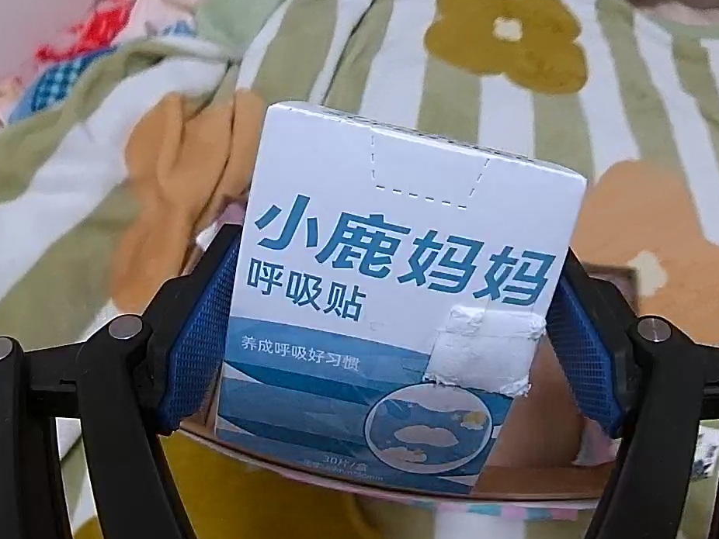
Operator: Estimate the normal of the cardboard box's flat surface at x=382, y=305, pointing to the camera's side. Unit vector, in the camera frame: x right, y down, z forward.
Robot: [-0.11, 0.30, -0.95]
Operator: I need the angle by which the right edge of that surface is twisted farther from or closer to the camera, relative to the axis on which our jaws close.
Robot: closer by 3°
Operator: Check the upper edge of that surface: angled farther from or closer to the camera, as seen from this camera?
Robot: closer
